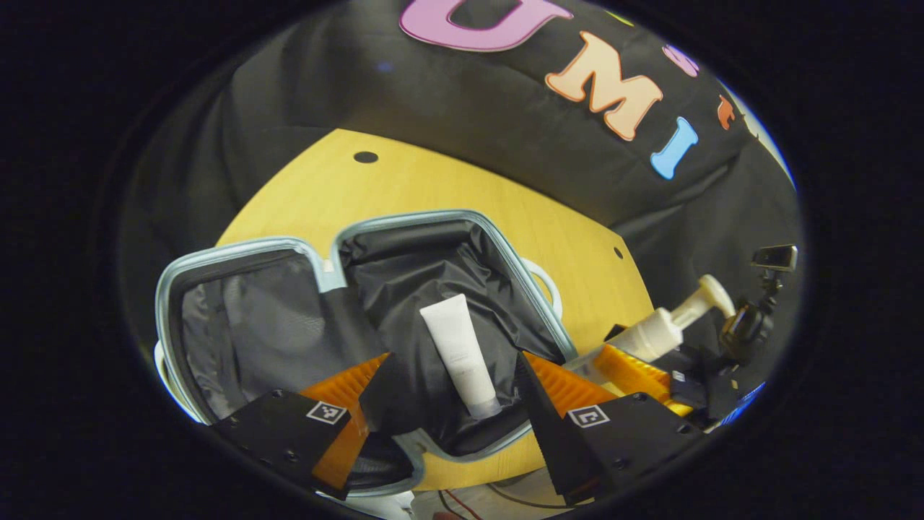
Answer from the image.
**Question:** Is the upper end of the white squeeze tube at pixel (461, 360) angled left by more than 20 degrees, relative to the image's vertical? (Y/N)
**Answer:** Y

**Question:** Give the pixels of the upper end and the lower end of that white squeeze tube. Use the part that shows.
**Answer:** (432, 304) and (492, 415)

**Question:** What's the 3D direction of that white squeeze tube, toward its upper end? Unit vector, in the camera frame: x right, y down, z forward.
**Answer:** [-0.41, -0.86, 0.32]

